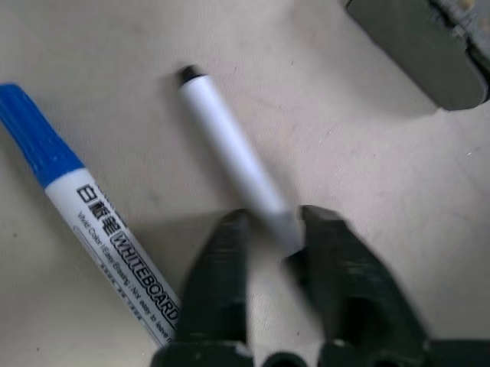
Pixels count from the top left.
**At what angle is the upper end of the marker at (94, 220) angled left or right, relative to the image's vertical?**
35° left

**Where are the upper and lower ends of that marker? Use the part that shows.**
(0, 85) and (176, 335)

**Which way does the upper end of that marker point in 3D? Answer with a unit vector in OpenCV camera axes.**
[-0.58, -0.81, 0.01]

